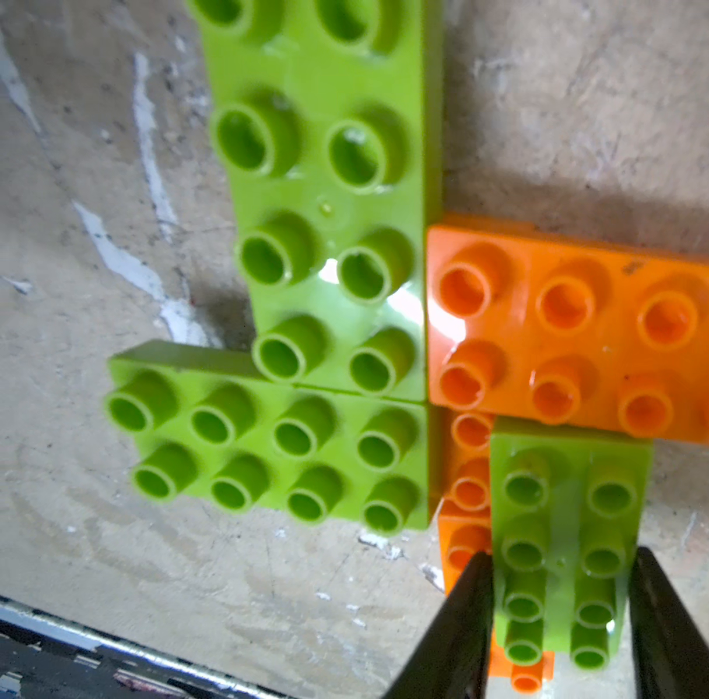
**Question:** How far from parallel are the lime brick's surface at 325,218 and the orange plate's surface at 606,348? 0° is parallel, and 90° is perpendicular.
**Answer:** 1°

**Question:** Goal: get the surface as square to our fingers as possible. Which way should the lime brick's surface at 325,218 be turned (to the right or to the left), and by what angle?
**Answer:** turn it to the right by 3°

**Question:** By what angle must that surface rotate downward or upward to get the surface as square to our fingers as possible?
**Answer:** turn it downward by 3°

